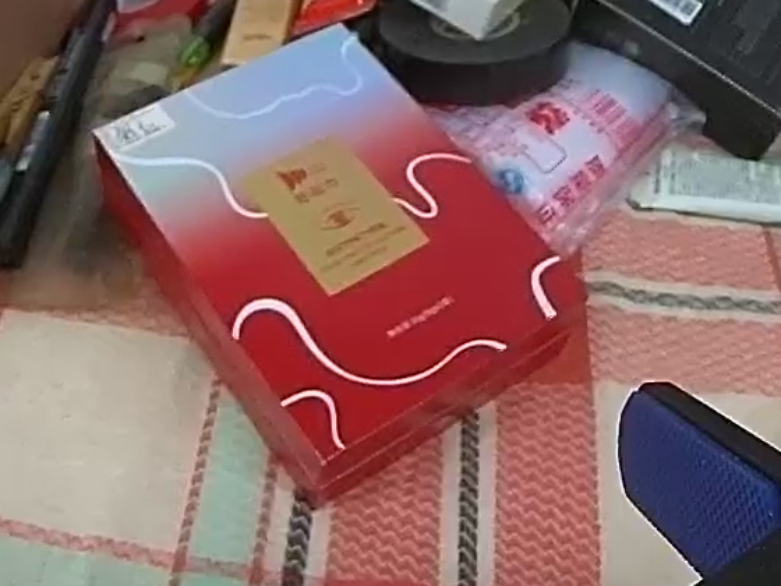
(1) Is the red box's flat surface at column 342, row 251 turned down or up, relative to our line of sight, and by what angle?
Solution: 33° up
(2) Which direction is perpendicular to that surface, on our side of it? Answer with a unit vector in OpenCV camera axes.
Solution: (0.13, -0.51, -0.85)
